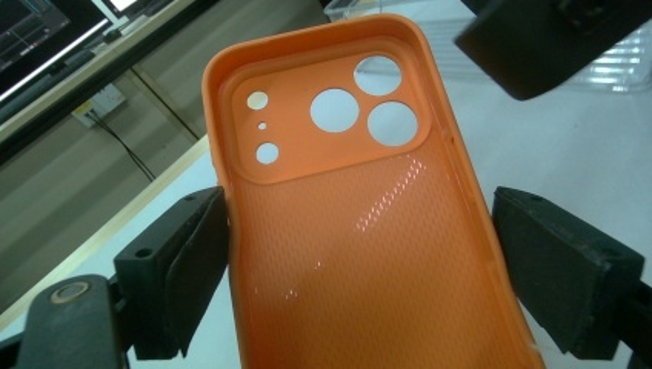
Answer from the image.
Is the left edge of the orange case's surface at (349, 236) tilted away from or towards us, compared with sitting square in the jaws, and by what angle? 4° away
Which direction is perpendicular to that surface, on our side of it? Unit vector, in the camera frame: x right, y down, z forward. [-0.07, -0.29, -0.96]
